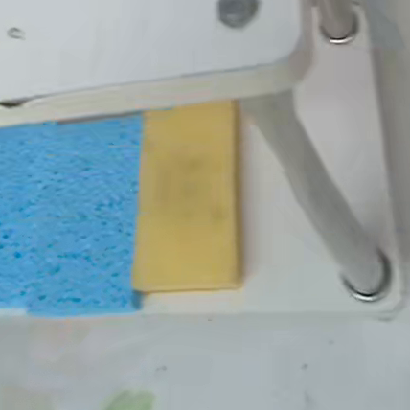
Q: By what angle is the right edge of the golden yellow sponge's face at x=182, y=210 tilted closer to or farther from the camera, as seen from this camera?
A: closer to the camera by 23 degrees
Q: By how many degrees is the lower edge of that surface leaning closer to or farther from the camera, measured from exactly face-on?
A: closer to the camera by 17 degrees
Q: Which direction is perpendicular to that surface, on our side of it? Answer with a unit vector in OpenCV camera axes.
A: (-0.34, -0.27, -0.90)
